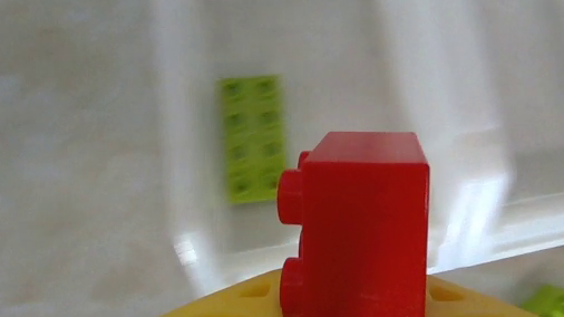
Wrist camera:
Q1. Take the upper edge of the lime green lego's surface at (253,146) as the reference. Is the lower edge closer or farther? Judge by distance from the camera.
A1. closer

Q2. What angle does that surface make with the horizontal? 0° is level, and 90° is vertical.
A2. 2°

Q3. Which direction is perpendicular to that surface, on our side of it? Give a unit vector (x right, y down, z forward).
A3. [0.03, -0.16, -0.99]

